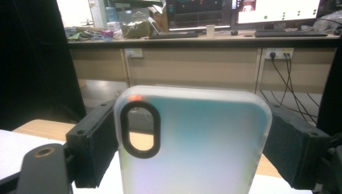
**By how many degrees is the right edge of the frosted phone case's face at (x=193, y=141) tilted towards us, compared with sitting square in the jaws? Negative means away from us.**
3

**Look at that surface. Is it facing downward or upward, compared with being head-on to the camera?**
downward

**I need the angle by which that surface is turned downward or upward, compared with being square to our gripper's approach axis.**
downward by 3 deg

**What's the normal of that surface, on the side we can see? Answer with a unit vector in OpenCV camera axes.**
(-0.05, 0.35, -0.93)

